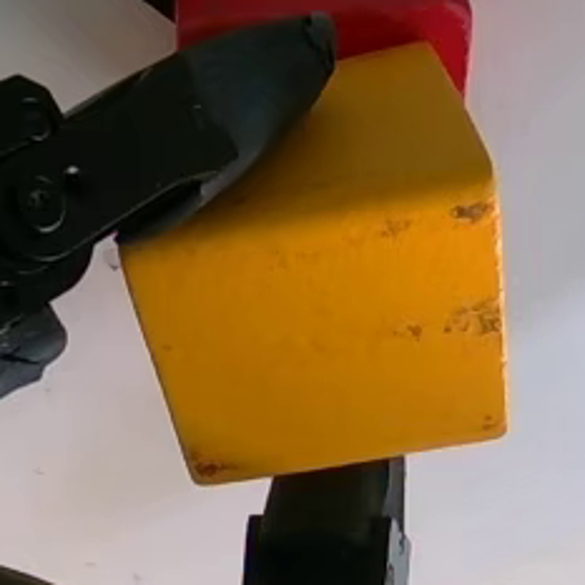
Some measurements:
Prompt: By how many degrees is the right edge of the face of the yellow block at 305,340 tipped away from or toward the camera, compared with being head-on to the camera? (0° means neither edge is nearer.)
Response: 7° away from the camera

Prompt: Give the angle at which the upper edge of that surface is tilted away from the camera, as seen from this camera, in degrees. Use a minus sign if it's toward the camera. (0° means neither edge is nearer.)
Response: -36

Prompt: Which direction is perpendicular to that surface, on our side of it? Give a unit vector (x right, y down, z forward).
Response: [0.09, 0.54, -0.83]

